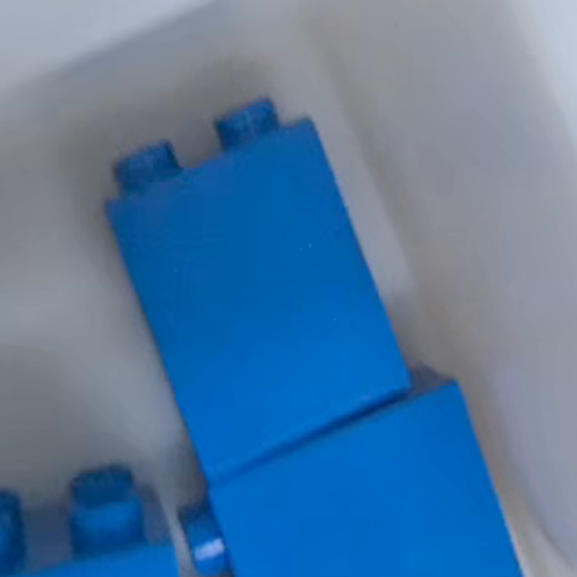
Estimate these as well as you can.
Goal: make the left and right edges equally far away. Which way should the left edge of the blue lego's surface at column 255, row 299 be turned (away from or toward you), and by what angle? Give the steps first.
Normal (right, down, forward): x=0.14, y=0.05, z=-0.99
Result: Turn it away from me by 7 degrees
